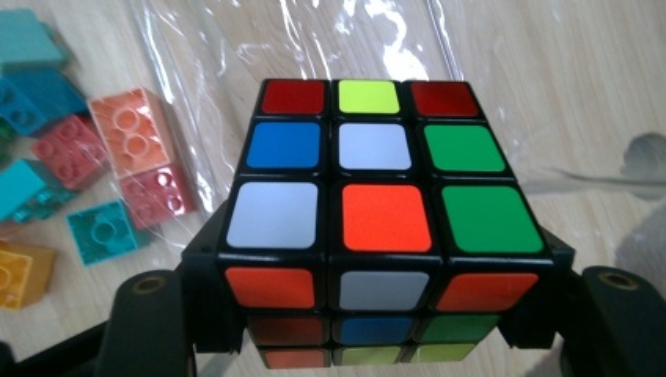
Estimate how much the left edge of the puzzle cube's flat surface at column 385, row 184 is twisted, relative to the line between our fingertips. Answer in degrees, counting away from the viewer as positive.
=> -1
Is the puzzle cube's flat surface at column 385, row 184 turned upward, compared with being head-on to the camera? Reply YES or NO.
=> YES
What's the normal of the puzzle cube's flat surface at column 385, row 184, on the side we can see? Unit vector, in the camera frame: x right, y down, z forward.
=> [0.02, -0.64, -0.77]
